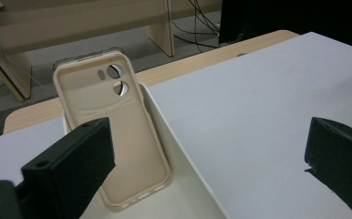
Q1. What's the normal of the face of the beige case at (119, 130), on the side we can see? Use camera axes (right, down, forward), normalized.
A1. x=0.26, y=0.00, z=-0.97

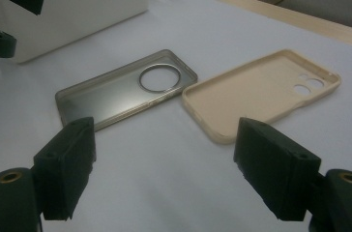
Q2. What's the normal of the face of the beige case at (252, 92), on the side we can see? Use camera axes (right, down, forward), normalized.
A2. x=0.02, y=-0.64, z=-0.77

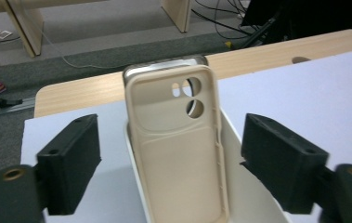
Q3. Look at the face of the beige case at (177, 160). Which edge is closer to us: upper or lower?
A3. the upper edge

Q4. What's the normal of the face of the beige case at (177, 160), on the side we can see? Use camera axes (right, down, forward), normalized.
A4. x=0.31, y=0.15, z=-0.94

